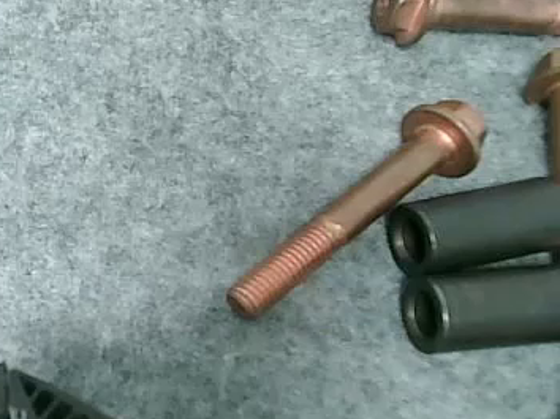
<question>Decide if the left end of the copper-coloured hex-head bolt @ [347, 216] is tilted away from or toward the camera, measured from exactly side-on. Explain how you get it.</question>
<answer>Ends: left [234, 310]; right [476, 109]
Axis, right to left (right, down, forward): (-0.69, 0.58, -0.43)
Result: toward the camera</answer>
